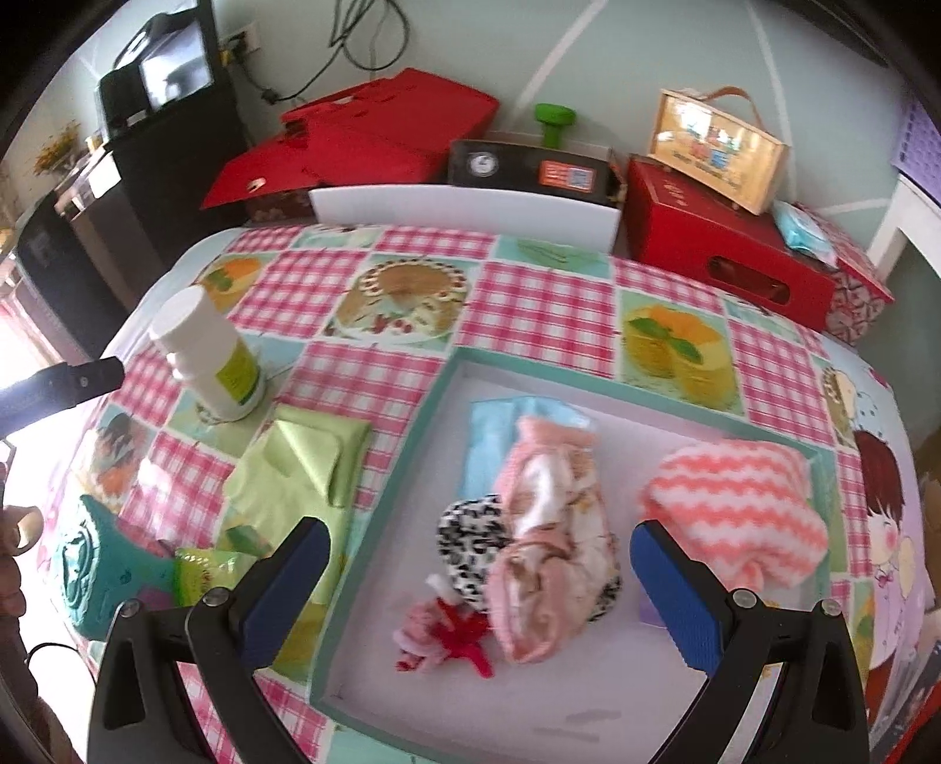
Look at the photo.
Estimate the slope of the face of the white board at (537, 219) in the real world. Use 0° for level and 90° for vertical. 76°
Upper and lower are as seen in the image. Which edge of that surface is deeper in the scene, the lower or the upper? The lower edge
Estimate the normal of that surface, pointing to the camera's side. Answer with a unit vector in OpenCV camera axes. [-0.26, 0.61, -0.75]
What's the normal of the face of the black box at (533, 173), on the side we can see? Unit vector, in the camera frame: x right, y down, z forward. [-0.13, 0.55, -0.82]
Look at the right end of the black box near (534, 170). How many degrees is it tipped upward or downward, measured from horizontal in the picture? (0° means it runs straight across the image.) 7° downward
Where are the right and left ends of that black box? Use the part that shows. (619, 185) and (447, 163)
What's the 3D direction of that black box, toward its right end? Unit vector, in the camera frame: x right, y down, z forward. [0.99, 0.12, -0.08]
